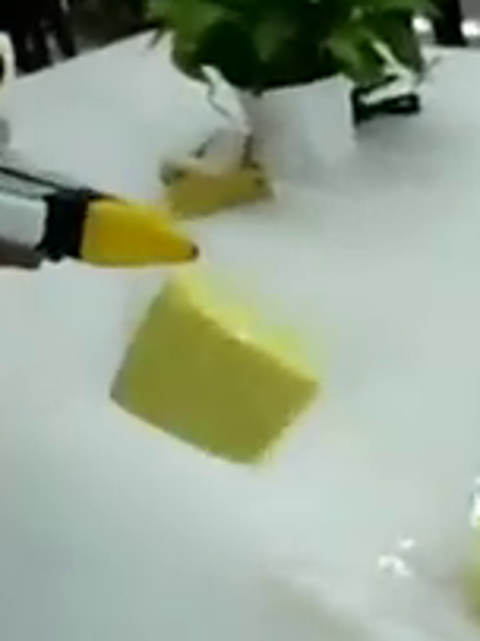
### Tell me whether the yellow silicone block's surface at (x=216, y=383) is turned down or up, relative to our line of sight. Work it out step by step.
Normal (right, down, forward): (-0.19, 0.30, -0.93)
Result: down

